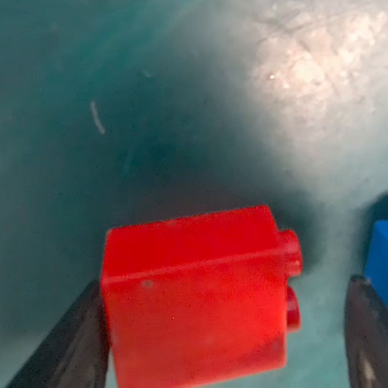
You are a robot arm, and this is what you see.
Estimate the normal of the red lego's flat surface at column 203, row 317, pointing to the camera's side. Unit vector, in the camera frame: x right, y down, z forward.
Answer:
[0.11, 0.53, -0.84]
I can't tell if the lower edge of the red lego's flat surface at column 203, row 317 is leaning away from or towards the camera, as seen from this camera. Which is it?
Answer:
away
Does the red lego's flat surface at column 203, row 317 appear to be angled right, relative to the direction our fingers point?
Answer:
yes
